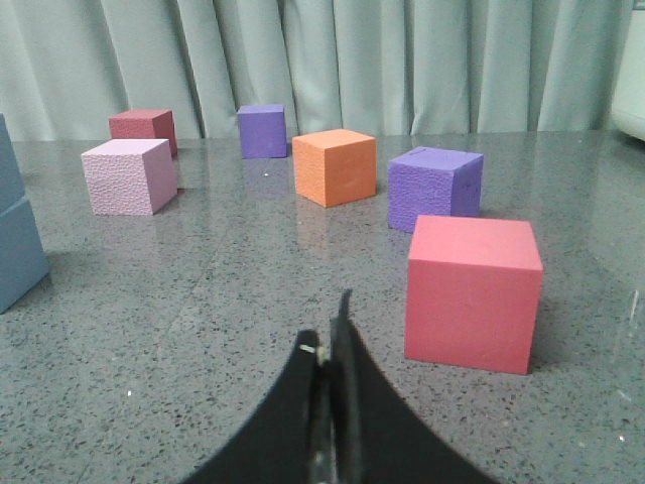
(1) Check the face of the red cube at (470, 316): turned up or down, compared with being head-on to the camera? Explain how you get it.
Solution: Normal (right, down, forward): x=-0.27, y=0.41, z=-0.87
Result: Down.
